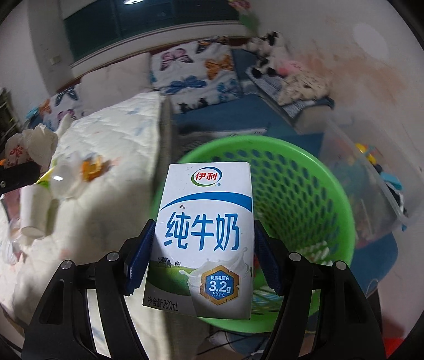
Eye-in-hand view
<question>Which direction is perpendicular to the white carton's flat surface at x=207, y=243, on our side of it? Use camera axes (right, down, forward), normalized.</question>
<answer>[-0.13, -0.55, -0.82]</answer>
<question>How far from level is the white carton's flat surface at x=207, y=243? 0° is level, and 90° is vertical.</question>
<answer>7 degrees</answer>
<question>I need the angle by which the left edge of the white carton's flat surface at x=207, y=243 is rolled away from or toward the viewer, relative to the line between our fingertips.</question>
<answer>10 degrees away</answer>
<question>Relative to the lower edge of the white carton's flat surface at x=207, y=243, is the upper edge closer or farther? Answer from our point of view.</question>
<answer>Farther</answer>
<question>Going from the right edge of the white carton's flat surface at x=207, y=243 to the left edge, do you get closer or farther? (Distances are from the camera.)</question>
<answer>Farther</answer>
